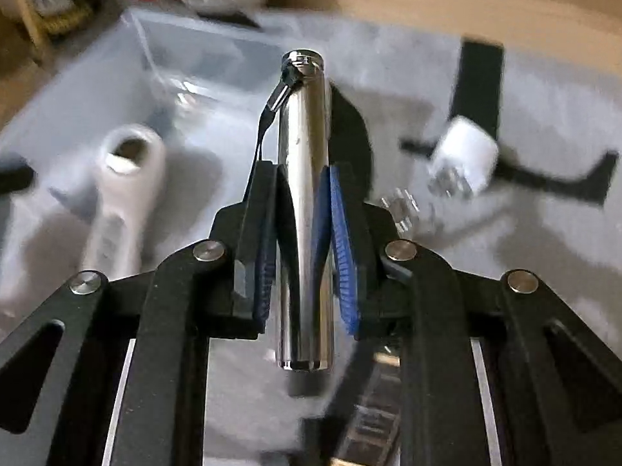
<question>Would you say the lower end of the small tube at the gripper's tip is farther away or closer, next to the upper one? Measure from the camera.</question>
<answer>Closer</answer>
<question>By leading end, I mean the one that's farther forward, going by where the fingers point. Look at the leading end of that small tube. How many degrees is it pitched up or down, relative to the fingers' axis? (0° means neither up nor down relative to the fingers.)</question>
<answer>44 degrees up</answer>
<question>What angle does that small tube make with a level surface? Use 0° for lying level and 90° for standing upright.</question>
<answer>17 degrees</answer>
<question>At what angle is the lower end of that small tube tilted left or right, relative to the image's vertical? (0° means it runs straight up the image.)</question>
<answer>0 degrees</answer>
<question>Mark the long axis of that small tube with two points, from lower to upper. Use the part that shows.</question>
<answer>(303, 370) and (306, 50)</answer>
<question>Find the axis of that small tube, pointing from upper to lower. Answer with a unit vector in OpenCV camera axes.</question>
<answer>x=0.00, y=0.99, z=-0.16</answer>
